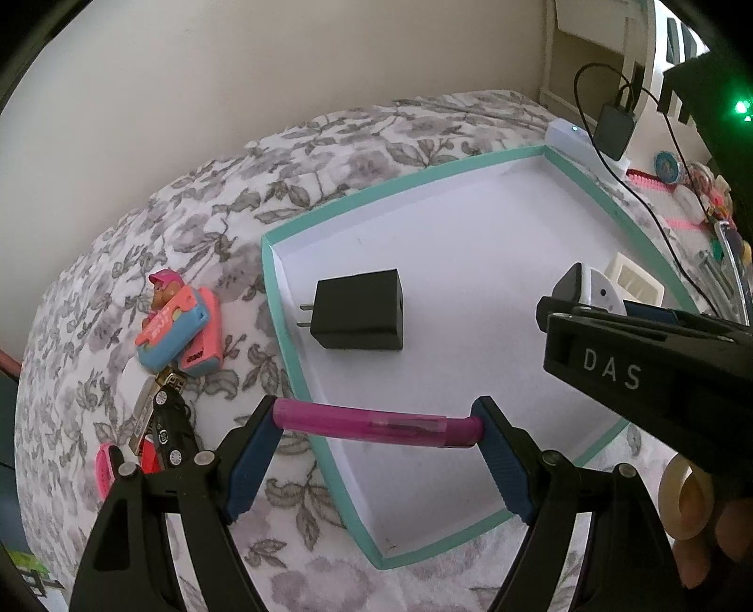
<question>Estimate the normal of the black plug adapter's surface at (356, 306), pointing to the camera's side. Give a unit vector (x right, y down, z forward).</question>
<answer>x=-0.23, y=-0.46, z=-0.86</answer>
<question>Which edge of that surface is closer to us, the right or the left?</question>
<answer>The right edge</answer>
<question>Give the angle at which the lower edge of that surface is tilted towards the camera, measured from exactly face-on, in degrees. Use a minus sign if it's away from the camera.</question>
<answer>29</answer>
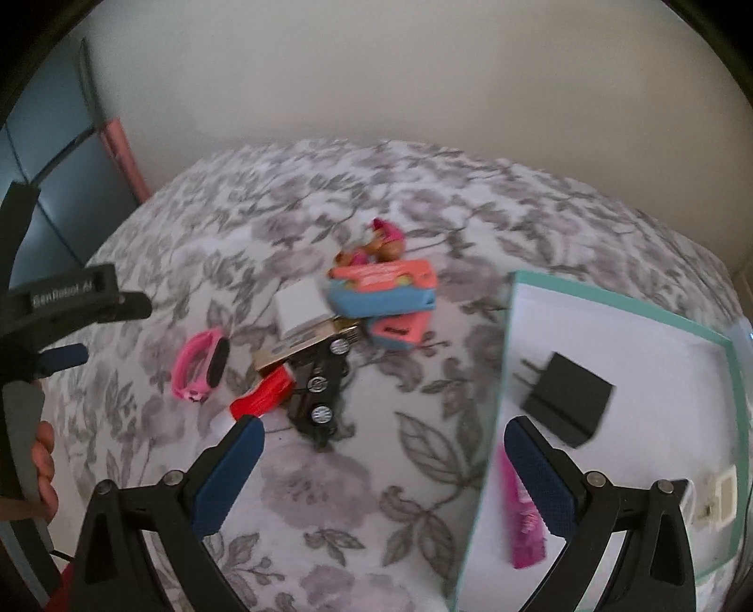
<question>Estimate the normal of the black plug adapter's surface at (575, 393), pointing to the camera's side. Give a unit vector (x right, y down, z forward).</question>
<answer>x=-0.21, y=-0.64, z=-0.74</answer>
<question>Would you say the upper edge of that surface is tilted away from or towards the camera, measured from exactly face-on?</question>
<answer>Away from the camera</answer>
